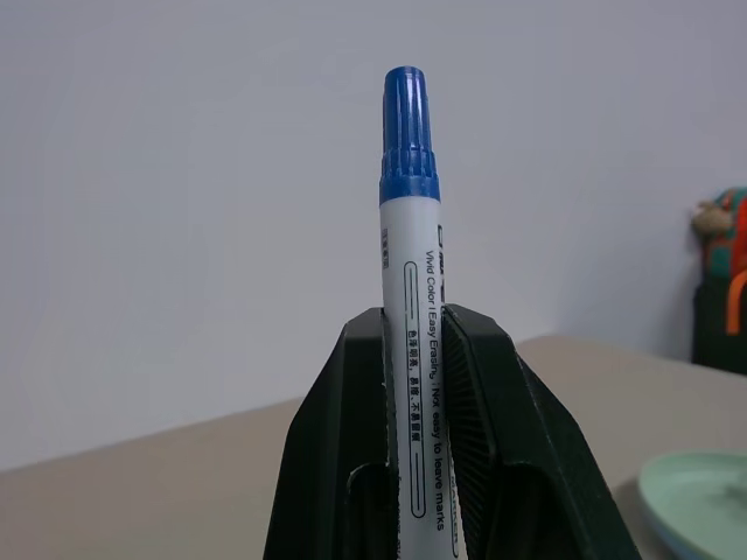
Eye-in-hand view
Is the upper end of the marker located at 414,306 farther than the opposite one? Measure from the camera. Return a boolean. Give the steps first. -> Ends: upper 401,67; lower 427,559
Axis, lower to upper (right, down, forward): x=-0.04, y=-0.98, z=0.17
Result: True
